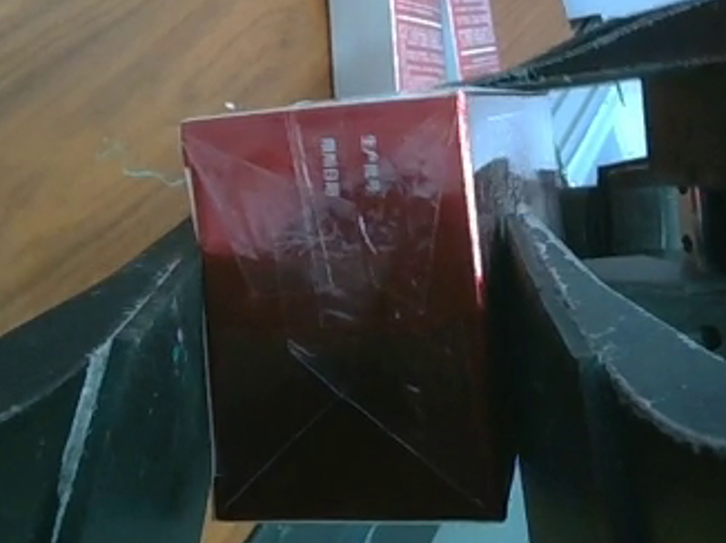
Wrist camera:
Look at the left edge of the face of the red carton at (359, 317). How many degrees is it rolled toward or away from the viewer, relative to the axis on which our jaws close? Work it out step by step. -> Normal (right, down, forward): x=-0.19, y=0.15, z=-0.97
Line between the fingertips: x=1.00, y=0.01, z=-0.04
Result: Away by 8 deg
